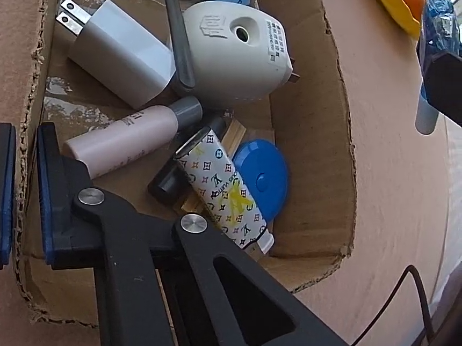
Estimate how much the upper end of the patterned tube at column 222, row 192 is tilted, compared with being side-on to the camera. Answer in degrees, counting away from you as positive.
-31
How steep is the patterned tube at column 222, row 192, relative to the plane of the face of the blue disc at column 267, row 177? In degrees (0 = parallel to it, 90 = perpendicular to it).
6 degrees
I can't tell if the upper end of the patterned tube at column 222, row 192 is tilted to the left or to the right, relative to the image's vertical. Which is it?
left
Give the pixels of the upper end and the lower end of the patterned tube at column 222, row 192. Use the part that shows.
column 187, row 140 and column 255, row 245
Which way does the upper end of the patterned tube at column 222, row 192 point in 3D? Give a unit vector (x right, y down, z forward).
(-0.51, -0.73, -0.46)
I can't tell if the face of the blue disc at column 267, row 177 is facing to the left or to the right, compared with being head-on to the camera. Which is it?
right
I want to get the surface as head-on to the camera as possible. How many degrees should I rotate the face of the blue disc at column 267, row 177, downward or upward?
turn it down by 7 degrees
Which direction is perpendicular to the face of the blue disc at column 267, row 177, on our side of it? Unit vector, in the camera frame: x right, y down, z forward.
(0.63, -0.09, -0.77)
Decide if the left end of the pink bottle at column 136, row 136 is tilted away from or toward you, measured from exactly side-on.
toward
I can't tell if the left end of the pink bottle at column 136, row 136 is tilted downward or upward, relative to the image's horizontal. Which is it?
down
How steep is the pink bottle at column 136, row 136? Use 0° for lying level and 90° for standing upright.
3 degrees
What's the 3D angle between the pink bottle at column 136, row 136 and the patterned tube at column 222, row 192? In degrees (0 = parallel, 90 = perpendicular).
72 degrees
